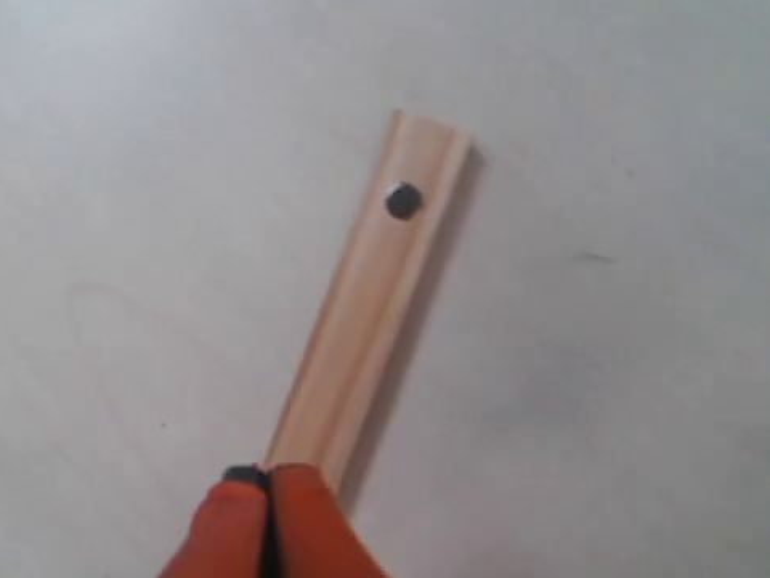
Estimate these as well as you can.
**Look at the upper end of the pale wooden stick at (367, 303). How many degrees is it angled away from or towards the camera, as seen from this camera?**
4° towards

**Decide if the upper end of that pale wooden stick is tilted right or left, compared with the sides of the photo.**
Right

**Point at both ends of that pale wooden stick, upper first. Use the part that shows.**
(432, 120) and (304, 481)

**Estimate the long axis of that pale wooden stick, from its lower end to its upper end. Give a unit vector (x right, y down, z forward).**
[0.33, -0.94, -0.04]

